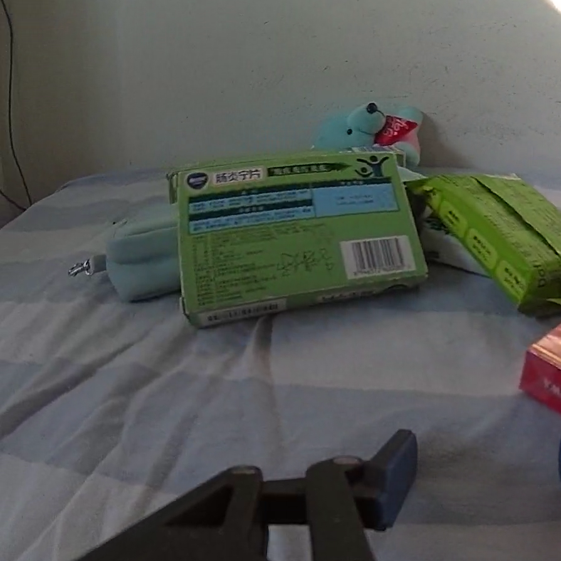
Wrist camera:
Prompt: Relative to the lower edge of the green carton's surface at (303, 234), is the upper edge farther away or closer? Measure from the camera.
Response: Farther away

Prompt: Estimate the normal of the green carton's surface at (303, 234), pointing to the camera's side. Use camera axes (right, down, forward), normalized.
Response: x=0.04, y=-0.37, z=-0.93

